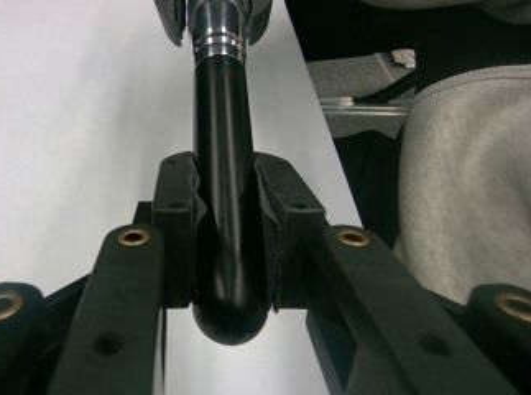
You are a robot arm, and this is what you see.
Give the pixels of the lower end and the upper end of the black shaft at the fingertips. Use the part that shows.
[235, 343] and [221, 56]

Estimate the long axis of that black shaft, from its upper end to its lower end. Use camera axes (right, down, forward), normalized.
x=0.09, y=0.88, z=-0.47

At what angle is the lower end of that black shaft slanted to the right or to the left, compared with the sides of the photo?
3 degrees to the right

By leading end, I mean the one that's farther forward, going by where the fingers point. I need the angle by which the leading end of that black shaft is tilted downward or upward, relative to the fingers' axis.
43 degrees upward

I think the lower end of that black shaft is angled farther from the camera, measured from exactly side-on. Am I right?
no

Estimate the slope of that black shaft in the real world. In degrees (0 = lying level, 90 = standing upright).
12 degrees

